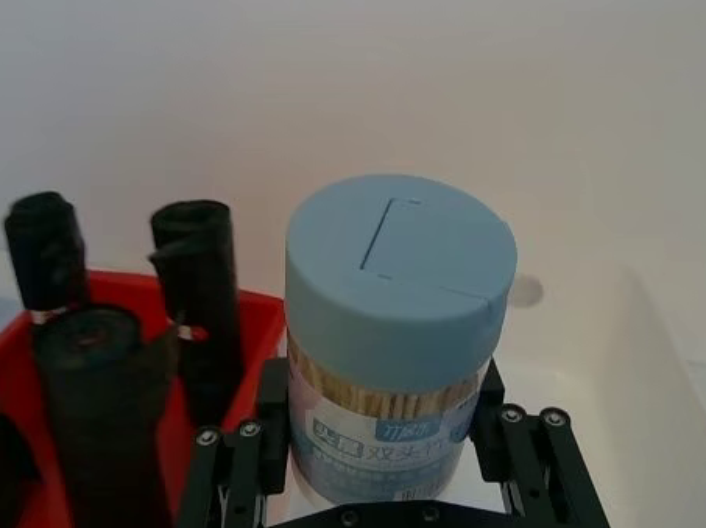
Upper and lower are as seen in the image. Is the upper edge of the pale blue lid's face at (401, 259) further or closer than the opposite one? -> further
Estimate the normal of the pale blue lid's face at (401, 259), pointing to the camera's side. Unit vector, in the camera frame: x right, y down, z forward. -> (0.04, -0.75, -0.66)
